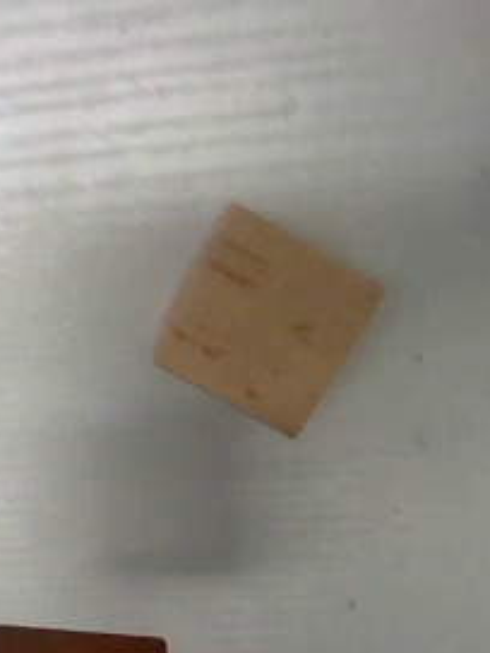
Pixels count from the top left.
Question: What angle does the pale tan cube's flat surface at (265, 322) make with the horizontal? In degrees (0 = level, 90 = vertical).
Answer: 1 degree

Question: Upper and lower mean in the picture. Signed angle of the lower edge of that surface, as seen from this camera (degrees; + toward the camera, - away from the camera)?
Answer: -6

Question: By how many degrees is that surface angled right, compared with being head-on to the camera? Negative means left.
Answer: 5

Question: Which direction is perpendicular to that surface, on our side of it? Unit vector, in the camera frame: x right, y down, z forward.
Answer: (0.07, 0.11, -0.99)

